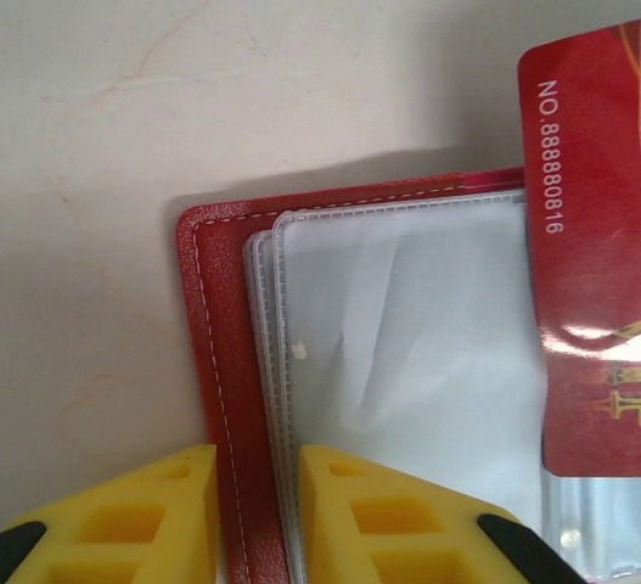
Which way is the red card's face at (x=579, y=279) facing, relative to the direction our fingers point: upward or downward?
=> Up
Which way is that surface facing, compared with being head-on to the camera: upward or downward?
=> Down
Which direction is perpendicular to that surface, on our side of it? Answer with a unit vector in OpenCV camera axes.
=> [-0.24, 0.28, -0.93]
